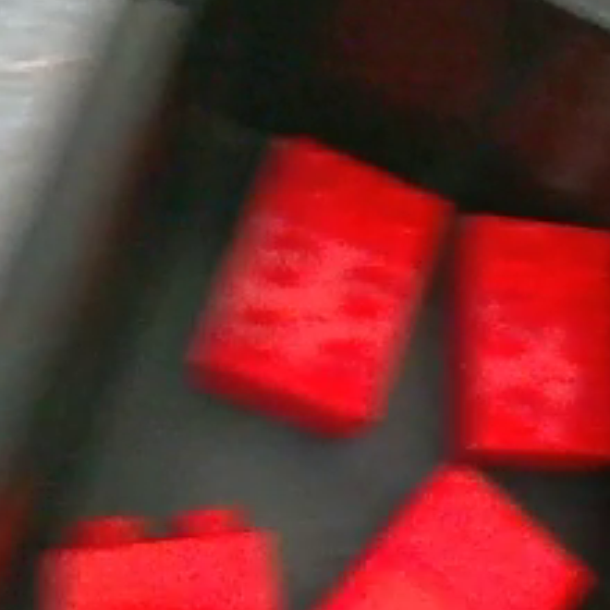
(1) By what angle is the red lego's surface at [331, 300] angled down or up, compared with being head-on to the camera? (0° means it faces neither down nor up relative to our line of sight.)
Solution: 17 degrees up.
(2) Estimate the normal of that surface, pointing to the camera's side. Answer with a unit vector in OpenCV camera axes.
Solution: (0.17, -0.29, -0.94)
